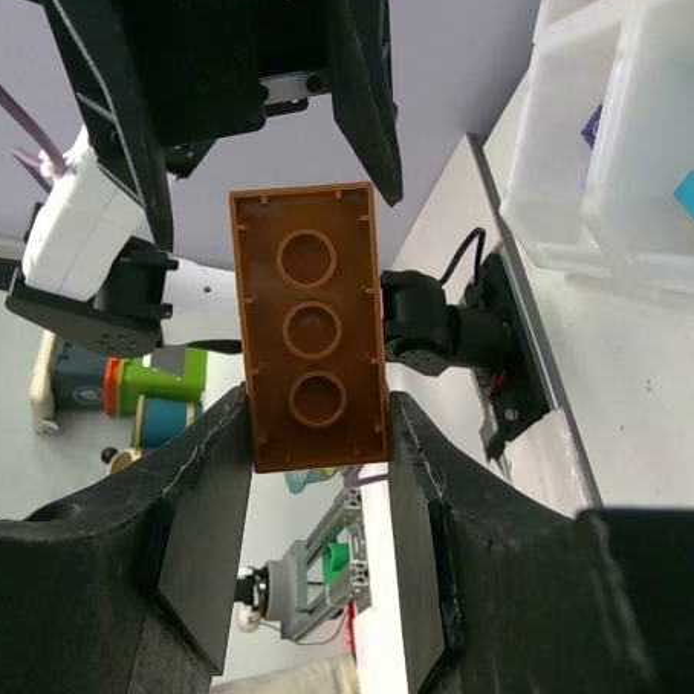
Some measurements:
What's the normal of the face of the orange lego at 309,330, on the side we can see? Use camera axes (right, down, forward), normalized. (-0.01, 0.13, -0.99)
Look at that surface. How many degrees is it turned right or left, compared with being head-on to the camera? 4 deg left
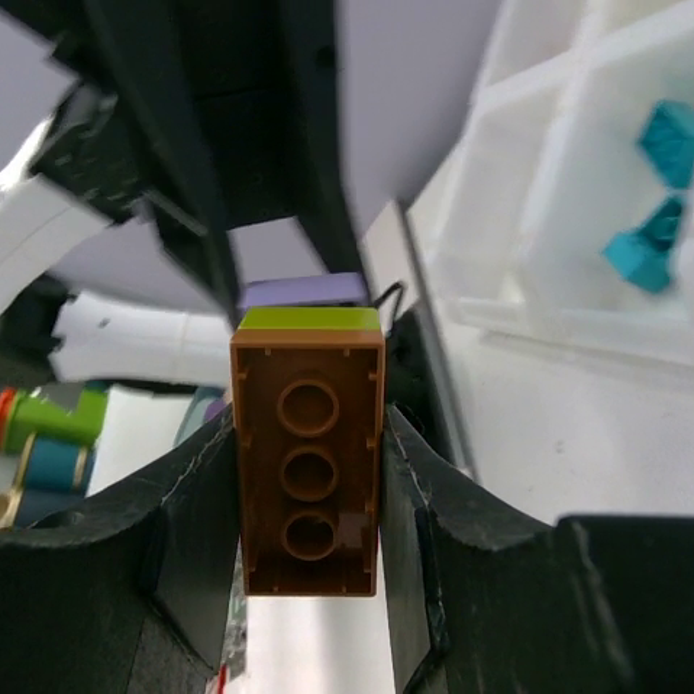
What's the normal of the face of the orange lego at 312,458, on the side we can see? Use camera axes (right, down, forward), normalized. (0.01, 0.29, -0.96)
